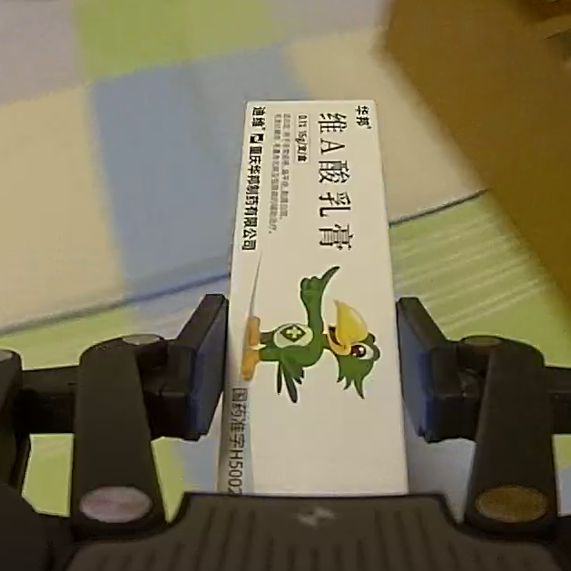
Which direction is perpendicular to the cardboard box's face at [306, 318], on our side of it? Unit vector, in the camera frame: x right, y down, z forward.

x=-0.05, y=-0.54, z=-0.84

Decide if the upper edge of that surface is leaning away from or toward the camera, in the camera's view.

Away

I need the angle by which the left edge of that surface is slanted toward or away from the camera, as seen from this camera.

Away by 1 deg

